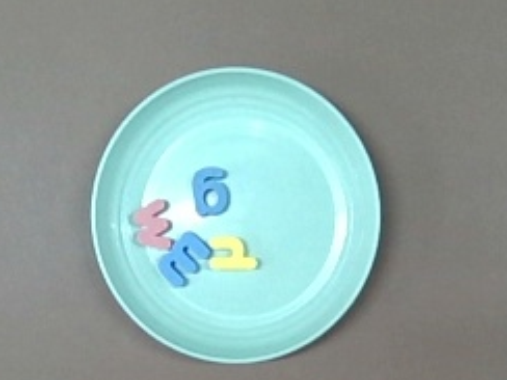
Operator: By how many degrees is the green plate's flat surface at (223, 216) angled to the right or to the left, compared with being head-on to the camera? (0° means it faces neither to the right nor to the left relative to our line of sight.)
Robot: 6 degrees to the left
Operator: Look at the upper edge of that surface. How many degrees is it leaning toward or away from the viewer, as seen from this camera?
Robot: 3 degrees away from the viewer
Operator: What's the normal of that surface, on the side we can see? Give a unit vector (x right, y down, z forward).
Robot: (-0.07, -0.08, -0.99)
